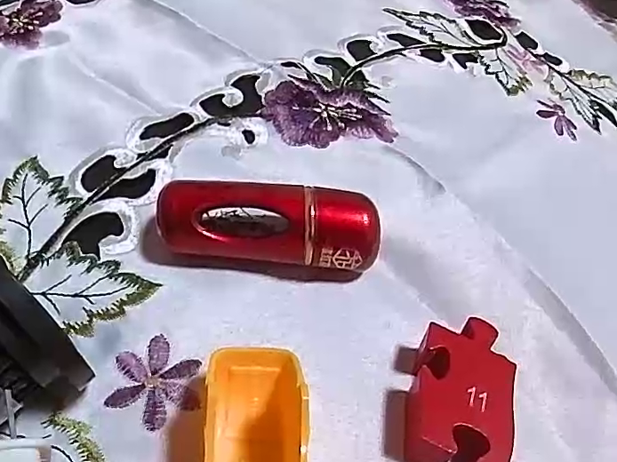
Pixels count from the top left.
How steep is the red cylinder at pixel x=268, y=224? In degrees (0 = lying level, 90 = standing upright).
4°
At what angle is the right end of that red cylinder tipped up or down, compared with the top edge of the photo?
down by 5°
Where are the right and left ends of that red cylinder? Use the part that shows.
x=379, y=236 and x=156, y=218
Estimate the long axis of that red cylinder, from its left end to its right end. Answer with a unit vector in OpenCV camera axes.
[1.00, 0.06, 0.05]
